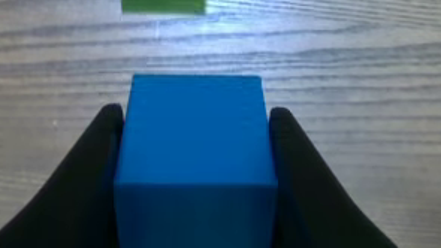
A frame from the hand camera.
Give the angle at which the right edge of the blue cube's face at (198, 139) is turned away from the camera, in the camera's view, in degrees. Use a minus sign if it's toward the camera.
2
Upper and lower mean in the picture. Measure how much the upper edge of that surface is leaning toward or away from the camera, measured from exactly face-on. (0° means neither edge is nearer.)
Away from the camera by 41°.
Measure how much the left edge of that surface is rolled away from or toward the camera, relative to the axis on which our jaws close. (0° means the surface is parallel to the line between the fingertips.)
0°.
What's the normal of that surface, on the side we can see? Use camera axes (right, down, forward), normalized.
(0.05, -0.67, -0.74)
